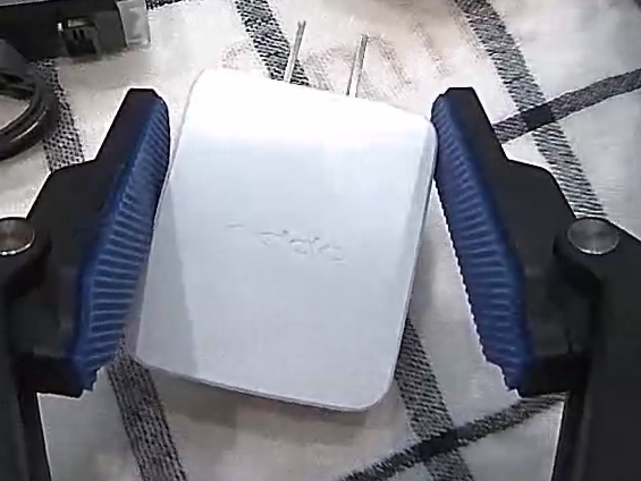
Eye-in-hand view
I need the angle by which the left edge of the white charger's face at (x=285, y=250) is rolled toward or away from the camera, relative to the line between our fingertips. toward by 1°
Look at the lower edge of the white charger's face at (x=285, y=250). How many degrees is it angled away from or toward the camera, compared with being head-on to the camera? toward by 7°
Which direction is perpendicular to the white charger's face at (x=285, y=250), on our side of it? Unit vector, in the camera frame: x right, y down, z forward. x=0.05, y=-0.13, z=-0.99
